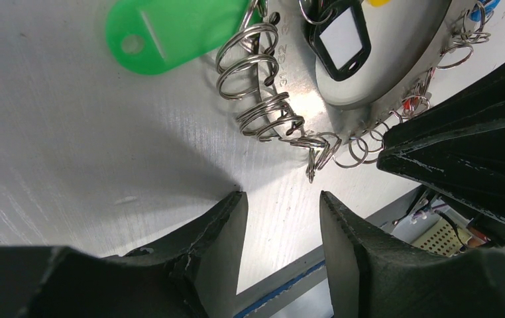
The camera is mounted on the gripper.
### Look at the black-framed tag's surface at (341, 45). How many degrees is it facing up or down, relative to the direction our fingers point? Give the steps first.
Normal (right, down, forward): x=0.51, y=0.68, z=-0.53
Fingers: x=0.08, y=-0.76, z=0.64
Result: down by 6°

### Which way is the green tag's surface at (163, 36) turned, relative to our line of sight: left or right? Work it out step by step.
Normal (right, down, forward): x=0.53, y=0.59, z=-0.61
Result: right

